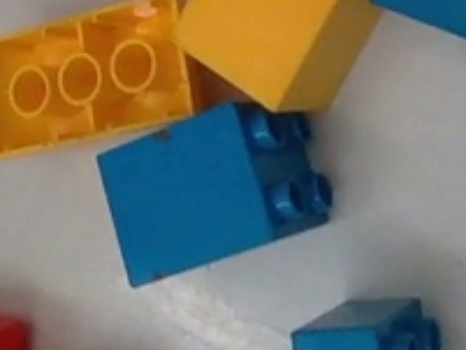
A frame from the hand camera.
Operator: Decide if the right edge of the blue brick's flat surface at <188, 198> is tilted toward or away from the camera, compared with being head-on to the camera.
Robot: toward
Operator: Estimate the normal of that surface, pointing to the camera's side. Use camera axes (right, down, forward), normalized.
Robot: [-0.46, 0.07, -0.88]
